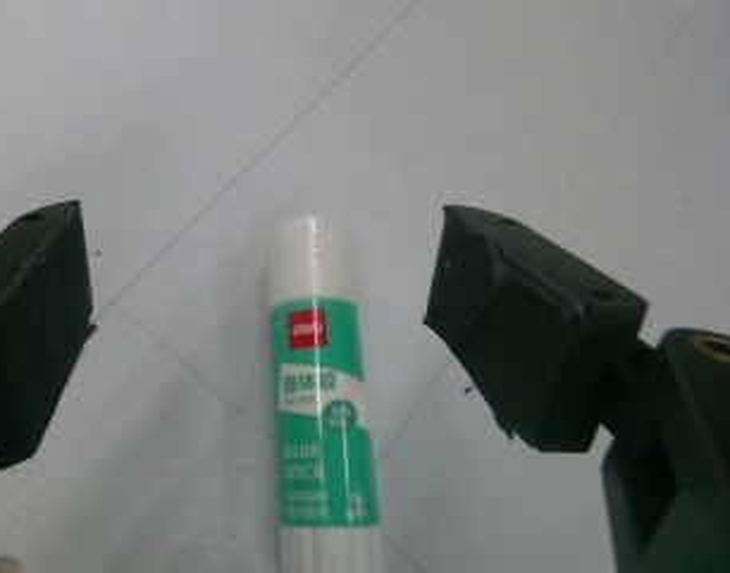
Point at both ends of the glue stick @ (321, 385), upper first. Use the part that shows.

(310, 219) and (333, 572)

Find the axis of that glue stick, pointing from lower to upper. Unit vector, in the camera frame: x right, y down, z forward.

x=-0.09, y=-0.93, z=0.35

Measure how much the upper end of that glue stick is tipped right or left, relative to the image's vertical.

4° left

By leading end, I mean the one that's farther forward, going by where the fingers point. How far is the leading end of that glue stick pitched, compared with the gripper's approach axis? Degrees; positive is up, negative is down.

51

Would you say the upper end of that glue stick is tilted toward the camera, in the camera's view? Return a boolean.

false

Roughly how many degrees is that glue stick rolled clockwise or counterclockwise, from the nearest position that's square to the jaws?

0°

